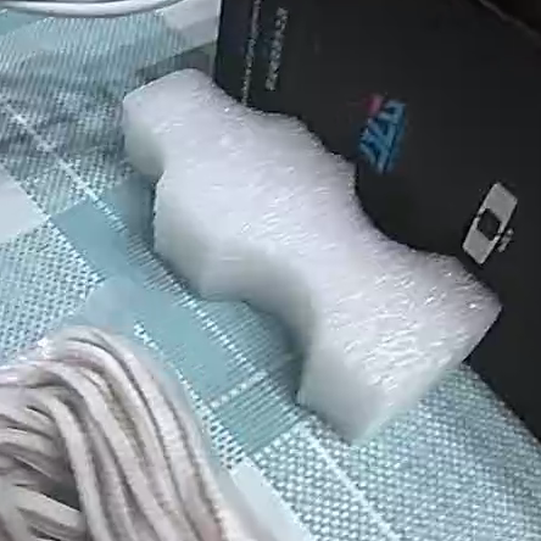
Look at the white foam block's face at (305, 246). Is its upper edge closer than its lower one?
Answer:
Nope.
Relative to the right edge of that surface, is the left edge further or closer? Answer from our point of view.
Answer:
Closer.
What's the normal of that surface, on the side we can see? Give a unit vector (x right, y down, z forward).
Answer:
[0.14, -0.58, -0.80]
